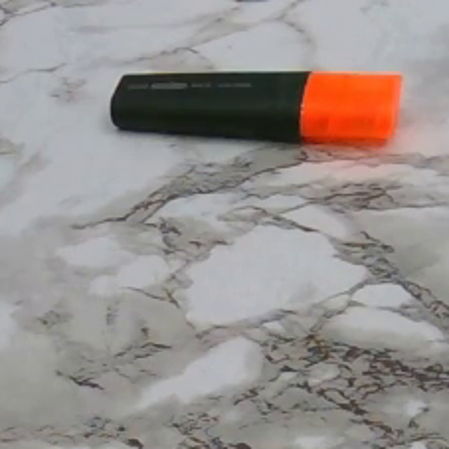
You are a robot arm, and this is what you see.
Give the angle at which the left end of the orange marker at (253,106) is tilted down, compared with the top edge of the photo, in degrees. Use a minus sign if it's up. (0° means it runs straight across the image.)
-3

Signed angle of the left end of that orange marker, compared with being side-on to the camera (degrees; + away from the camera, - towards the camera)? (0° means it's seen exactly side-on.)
15

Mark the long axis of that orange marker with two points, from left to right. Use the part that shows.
(111,98) and (397,114)

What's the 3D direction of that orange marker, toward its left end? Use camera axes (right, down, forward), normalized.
[-0.96, -0.10, 0.27]

